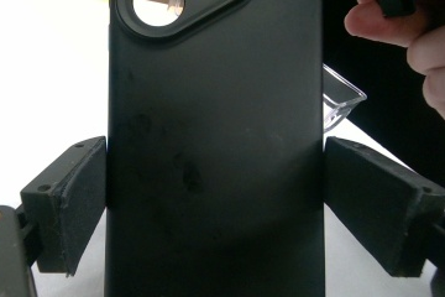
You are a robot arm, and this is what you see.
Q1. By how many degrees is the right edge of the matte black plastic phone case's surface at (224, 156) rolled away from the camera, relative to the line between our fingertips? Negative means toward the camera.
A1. -1

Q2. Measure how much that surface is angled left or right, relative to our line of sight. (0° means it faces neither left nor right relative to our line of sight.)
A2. 7 degrees right

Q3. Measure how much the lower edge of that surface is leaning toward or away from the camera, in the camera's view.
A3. 4 degrees toward the camera

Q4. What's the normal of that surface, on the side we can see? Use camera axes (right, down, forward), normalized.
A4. x=0.12, y=-0.09, z=-0.99

